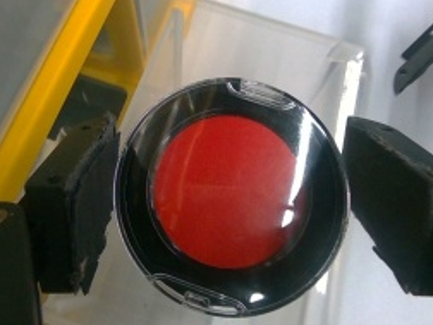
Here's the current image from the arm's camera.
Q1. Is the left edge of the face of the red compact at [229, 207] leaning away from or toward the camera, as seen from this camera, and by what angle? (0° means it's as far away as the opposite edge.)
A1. 5° toward the camera

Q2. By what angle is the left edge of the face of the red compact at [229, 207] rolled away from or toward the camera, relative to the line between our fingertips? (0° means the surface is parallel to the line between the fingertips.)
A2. 0°

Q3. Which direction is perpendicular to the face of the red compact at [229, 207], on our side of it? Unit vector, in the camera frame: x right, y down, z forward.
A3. x=0.06, y=-0.18, z=-0.98

